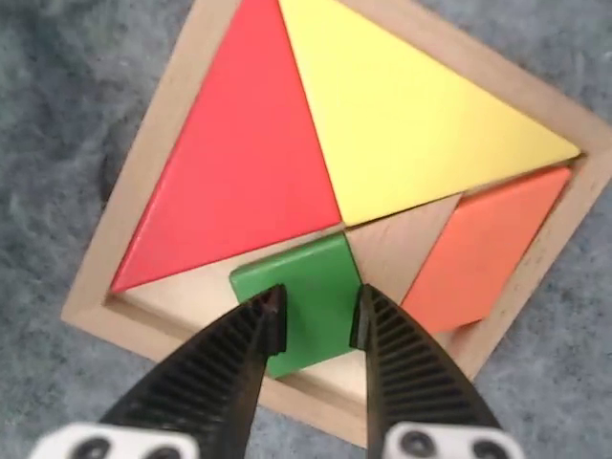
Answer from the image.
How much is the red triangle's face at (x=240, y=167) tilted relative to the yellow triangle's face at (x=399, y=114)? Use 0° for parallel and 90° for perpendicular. 1°
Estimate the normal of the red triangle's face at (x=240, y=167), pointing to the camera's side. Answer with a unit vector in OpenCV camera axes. x=0.01, y=0.23, z=-0.97
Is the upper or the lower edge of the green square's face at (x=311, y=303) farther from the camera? the lower edge
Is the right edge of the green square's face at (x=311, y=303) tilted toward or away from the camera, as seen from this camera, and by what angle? 0°
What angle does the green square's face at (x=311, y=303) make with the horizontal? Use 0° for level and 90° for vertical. 2°
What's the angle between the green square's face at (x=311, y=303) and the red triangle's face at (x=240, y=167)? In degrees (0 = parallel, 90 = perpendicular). 2°
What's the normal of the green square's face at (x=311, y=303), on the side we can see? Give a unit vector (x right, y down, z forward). x=0.00, y=0.26, z=-0.97
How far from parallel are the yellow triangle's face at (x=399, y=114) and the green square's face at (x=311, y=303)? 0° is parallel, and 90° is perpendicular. 2°
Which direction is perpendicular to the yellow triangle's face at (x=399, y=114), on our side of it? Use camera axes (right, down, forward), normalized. x=0.01, y=0.24, z=-0.97
